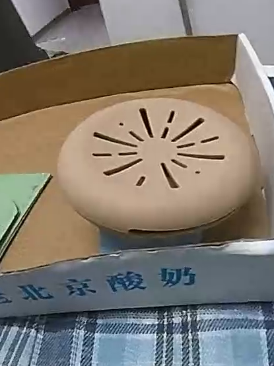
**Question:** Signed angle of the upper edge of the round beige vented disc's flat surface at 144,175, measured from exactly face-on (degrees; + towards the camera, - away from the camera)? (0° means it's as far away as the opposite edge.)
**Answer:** -45

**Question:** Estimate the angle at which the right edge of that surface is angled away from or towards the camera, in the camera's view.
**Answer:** 2 deg towards

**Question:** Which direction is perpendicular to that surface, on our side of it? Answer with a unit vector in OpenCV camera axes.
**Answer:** x=-0.04, y=-0.70, z=-0.72

